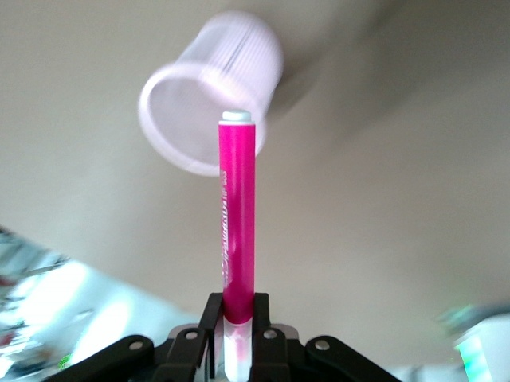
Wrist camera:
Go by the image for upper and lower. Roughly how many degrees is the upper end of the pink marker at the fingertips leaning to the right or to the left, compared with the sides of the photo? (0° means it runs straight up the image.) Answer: 1° to the left
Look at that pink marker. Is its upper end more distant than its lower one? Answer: no
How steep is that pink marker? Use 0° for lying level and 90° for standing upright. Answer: 33°
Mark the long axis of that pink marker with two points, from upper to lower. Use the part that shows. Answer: x=236, y=110 and x=239, y=381
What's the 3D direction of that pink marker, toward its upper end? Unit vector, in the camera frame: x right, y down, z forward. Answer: [0.01, -0.96, -0.28]
